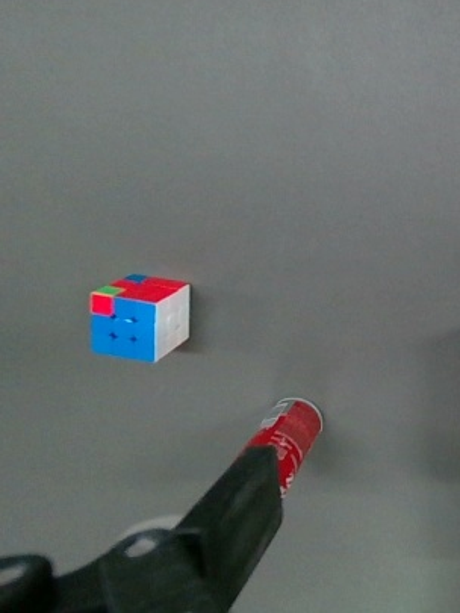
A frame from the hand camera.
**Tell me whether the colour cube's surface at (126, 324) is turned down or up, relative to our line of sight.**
down

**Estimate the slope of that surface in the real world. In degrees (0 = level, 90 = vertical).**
1 degree

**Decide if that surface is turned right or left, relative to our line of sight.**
left

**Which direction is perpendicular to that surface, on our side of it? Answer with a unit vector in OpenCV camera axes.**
[-0.43, 0.28, -0.86]

